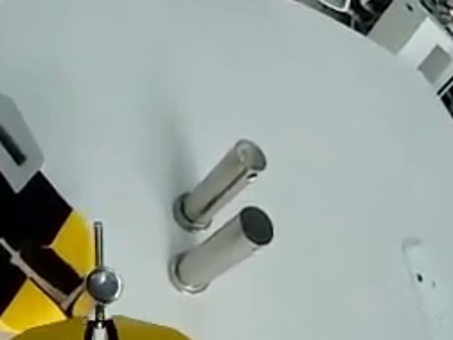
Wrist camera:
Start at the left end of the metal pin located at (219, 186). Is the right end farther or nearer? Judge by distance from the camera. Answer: nearer
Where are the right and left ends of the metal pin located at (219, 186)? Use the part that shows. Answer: (258, 147) and (179, 224)
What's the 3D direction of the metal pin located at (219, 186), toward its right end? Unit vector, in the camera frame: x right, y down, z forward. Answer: [0.55, -0.55, -0.63]
